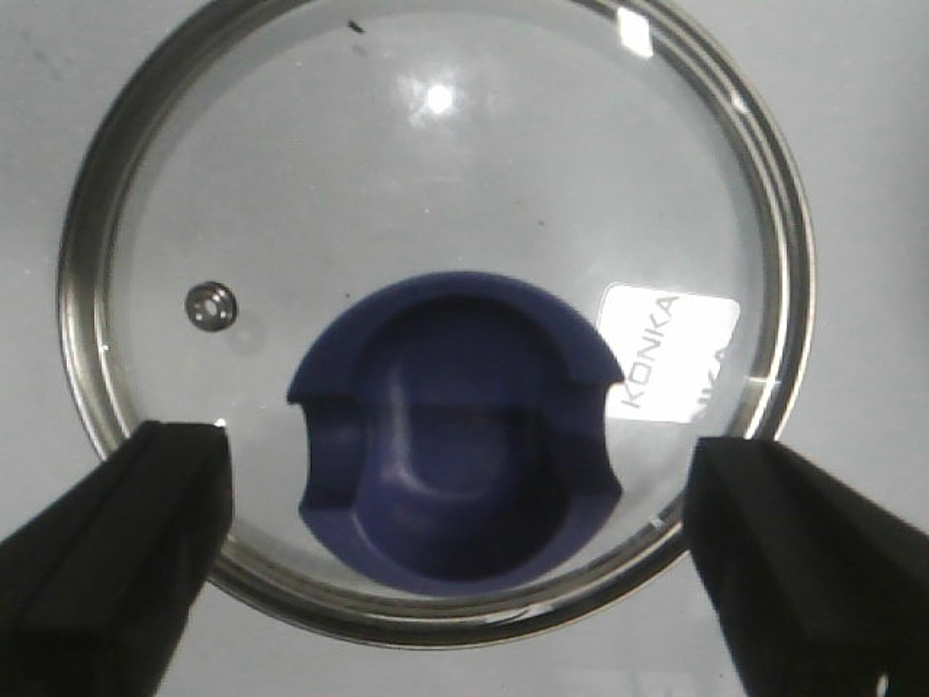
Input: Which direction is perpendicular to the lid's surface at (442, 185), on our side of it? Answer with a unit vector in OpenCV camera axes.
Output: (0.08, 0.34, -0.94)
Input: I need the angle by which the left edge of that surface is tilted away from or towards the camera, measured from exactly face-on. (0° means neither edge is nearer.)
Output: 3 degrees towards
